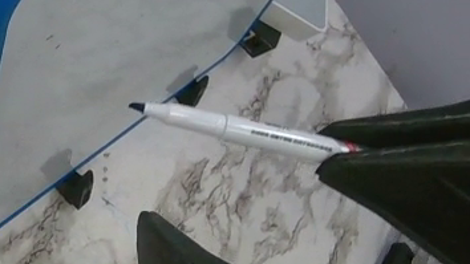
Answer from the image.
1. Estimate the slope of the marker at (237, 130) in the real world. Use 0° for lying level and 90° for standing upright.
23°
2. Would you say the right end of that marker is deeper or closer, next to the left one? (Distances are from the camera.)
Deeper
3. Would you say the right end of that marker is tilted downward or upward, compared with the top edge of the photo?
Down
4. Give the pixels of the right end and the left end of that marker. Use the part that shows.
(357, 157) and (130, 105)
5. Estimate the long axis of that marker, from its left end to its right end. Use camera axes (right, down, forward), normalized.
x=0.92, y=0.23, z=0.33
